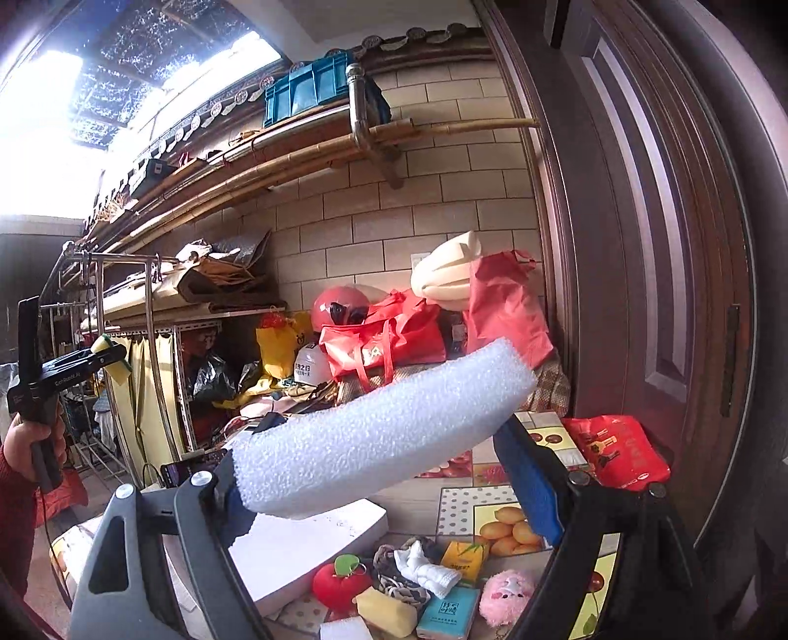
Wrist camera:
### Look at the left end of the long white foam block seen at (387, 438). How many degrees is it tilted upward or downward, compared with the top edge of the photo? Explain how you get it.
Ends: left (239, 493); right (529, 366)
Result: Down by 24°.

